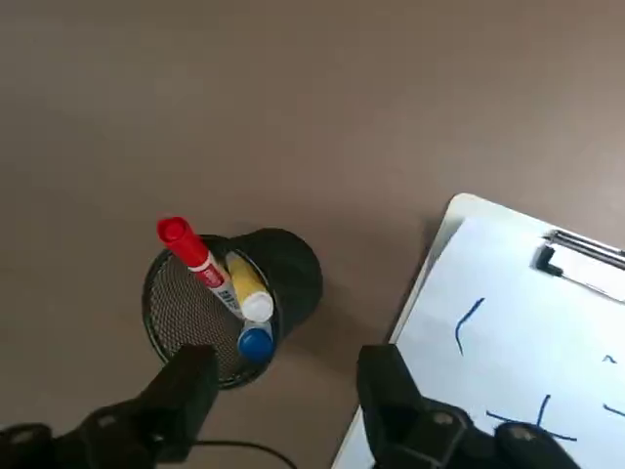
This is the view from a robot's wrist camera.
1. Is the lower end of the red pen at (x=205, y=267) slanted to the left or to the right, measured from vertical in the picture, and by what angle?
To the right by 39 deg
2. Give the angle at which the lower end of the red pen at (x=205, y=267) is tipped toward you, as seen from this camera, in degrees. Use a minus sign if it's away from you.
-60
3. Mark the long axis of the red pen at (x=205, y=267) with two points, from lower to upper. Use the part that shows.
(x=244, y=315) and (x=164, y=217)
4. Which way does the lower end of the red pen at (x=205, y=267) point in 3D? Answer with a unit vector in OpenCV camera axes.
[0.10, 0.50, 0.86]
